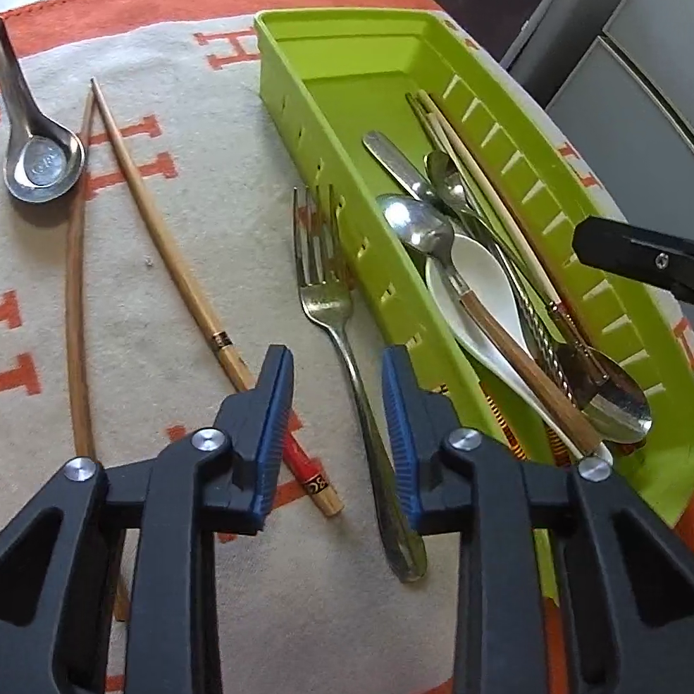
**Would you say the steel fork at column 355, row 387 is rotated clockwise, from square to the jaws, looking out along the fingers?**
no

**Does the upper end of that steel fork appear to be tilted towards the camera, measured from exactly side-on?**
no

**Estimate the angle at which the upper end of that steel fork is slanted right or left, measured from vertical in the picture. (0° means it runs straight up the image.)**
16 deg left

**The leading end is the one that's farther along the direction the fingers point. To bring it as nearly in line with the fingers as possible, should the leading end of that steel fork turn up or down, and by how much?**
turn it 46 deg down

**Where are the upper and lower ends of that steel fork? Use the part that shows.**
column 300, row 187 and column 412, row 581

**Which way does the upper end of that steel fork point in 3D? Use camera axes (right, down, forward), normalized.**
[-0.26, -0.94, 0.23]

